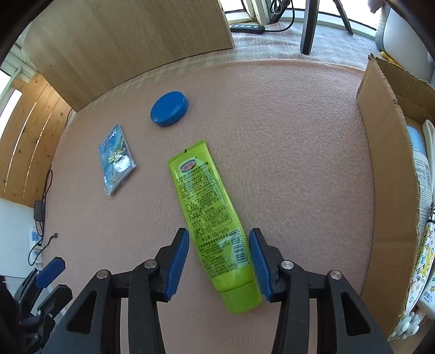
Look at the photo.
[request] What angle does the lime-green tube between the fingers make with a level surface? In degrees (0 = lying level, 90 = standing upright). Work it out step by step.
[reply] Ends: upper (x=184, y=146); lower (x=248, y=310)
Axis, lower to upper (right, down, forward): [-0.35, -0.80, 0.49]
Up: [-0.32, -0.30, -0.90]
Result: 5 deg
